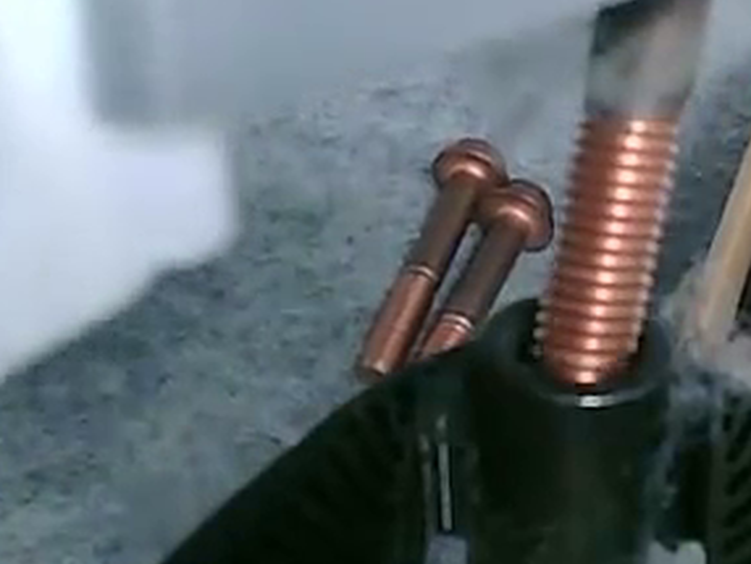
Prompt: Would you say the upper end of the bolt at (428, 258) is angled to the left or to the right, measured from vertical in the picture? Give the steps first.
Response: Ends: upper (481, 140); lower (373, 380)
Result: right

